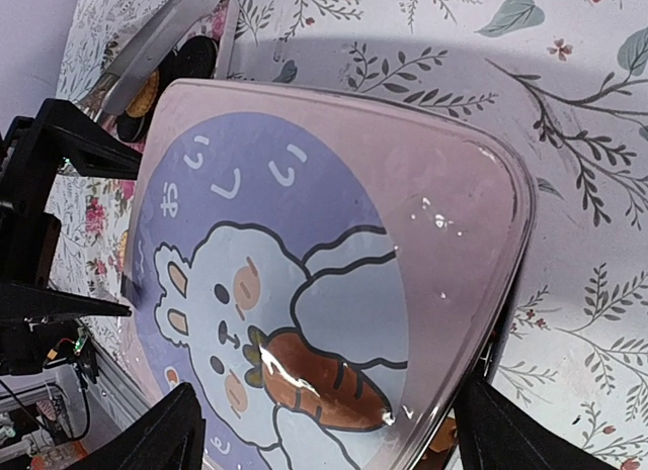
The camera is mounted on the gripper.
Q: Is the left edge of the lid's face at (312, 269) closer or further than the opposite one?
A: further
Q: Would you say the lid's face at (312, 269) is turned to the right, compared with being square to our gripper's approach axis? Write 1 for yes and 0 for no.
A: 0
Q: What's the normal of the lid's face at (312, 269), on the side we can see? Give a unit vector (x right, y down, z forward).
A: (-0.54, -0.01, -0.84)
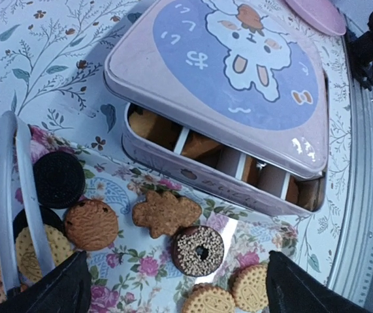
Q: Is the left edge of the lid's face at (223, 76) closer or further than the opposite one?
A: closer
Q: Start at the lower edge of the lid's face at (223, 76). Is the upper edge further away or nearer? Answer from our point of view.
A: further away
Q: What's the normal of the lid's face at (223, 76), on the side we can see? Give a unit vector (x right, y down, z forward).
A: (0.29, -0.28, -0.92)
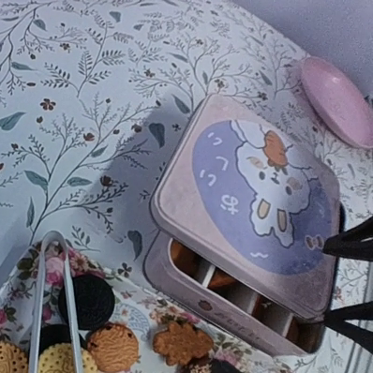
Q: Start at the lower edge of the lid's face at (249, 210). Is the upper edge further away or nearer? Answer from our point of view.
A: further away
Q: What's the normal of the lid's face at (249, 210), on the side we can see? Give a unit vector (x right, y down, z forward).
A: (0.40, -0.49, -0.77)
